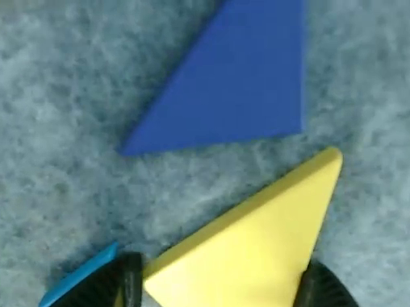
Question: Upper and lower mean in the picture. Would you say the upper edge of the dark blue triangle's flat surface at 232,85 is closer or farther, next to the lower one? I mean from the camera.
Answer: Closer

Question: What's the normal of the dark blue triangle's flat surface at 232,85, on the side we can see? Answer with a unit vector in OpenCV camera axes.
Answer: (0.01, 0.33, -0.94)

